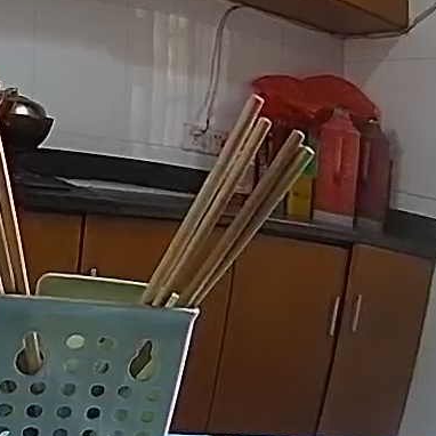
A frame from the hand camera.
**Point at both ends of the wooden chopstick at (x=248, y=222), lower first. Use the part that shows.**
(x=186, y=305) and (x=307, y=137)

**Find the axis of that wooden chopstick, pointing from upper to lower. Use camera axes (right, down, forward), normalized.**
(-0.60, 0.80, 0.11)

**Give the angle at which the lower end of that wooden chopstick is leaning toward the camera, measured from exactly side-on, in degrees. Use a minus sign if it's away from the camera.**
-5

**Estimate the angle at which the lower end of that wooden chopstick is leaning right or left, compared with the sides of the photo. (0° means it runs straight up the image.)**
36° left

